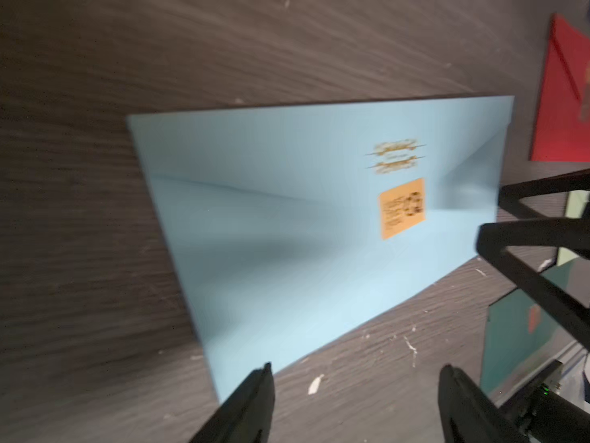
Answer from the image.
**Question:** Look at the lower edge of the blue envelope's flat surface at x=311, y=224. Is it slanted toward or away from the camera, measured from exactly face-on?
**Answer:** Away from the camera.

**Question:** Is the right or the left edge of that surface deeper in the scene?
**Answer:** The right edge.

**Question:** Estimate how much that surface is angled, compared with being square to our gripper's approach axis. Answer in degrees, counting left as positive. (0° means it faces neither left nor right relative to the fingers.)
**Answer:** -36

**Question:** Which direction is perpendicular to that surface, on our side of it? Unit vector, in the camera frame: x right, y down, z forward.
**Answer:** [0.41, 0.18, -0.89]

